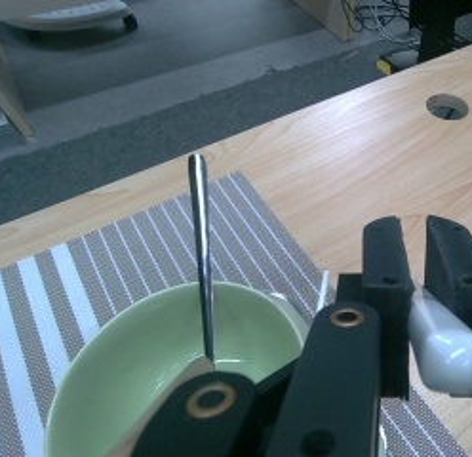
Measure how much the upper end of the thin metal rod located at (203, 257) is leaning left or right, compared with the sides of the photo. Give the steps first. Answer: Ends: upper (197, 153); lower (210, 363)
Result: left by 4 deg
